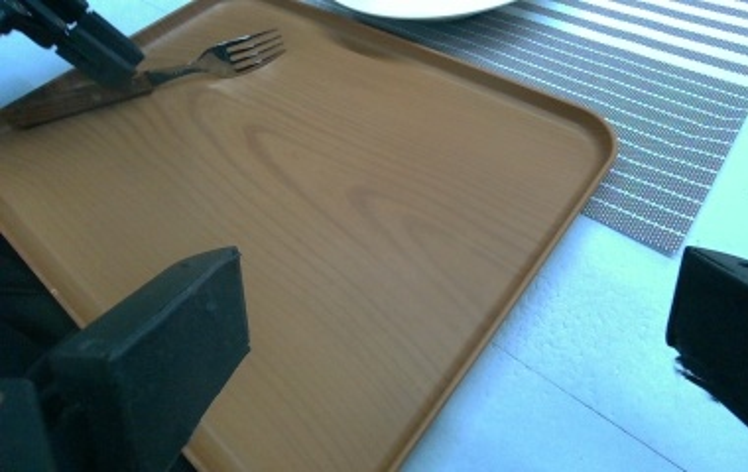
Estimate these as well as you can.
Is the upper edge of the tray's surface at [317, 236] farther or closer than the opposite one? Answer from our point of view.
farther
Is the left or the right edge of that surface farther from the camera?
left
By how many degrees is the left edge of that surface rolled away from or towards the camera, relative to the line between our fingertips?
away by 6°
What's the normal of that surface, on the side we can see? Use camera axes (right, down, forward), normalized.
[-0.17, -0.55, -0.81]
